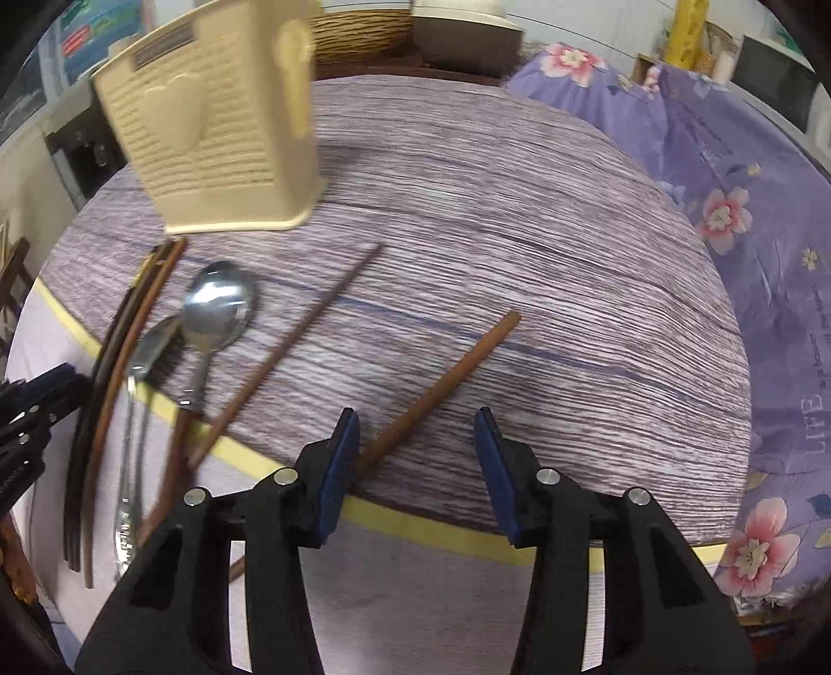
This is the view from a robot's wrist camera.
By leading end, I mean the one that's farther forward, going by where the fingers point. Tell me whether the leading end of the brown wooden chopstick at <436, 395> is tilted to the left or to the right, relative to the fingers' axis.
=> Right.
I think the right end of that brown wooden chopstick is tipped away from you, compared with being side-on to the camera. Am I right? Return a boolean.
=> True
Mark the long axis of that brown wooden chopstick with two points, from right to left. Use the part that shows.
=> <518, 312> and <352, 473>
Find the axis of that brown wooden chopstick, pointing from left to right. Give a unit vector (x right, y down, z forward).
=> [0.70, -0.60, 0.38]
